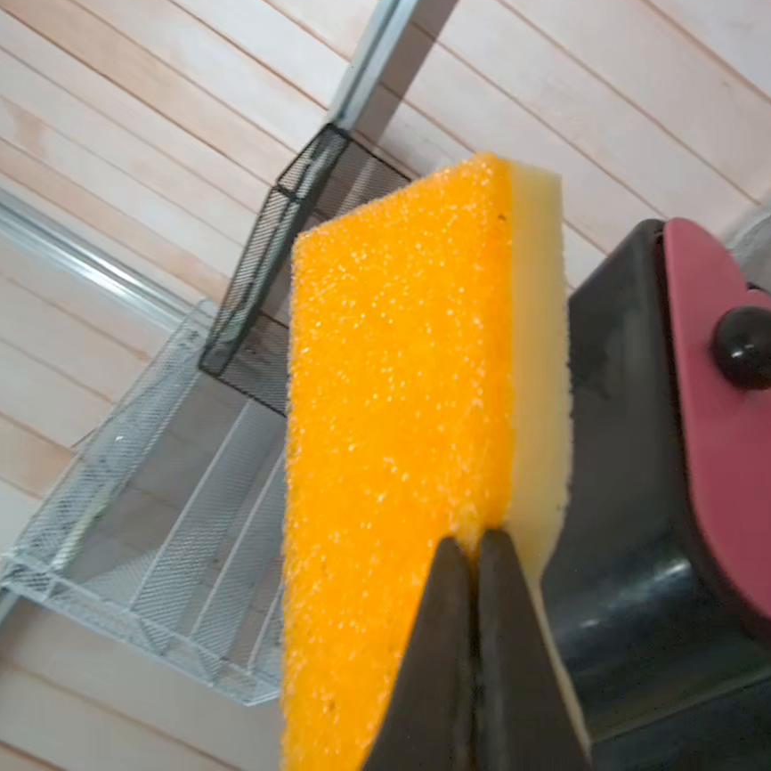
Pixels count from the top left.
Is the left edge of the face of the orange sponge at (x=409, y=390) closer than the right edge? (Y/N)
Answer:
N
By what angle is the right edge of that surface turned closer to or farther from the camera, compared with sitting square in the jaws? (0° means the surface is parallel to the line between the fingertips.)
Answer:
closer to the camera by 45 degrees
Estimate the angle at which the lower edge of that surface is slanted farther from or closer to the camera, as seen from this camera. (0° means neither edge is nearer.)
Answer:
closer to the camera by 6 degrees
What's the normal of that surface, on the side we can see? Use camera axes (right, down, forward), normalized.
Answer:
[-0.80, -0.08, -0.59]
